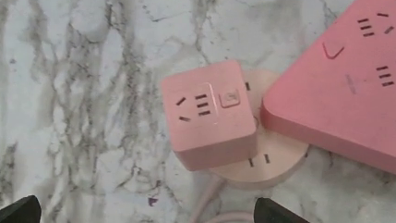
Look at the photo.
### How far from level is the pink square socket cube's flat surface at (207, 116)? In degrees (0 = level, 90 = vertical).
1 degree.

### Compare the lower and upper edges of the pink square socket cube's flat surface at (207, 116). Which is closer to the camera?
Lower.

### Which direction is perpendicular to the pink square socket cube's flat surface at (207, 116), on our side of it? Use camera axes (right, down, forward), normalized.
(-0.16, -0.38, -0.91)

